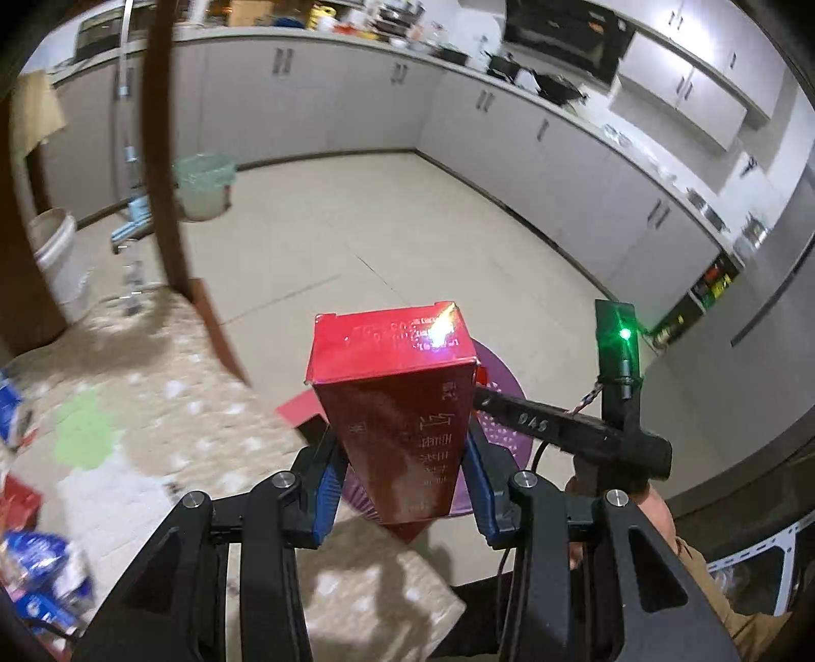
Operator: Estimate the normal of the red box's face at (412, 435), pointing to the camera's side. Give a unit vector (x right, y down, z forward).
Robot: (0.11, 0.62, -0.78)
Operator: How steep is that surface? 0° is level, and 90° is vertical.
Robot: 77°
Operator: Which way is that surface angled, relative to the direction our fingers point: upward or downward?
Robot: Down
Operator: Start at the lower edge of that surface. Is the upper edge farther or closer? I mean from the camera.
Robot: Closer
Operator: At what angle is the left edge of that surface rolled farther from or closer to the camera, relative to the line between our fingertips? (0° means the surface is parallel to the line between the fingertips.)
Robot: 6° closer
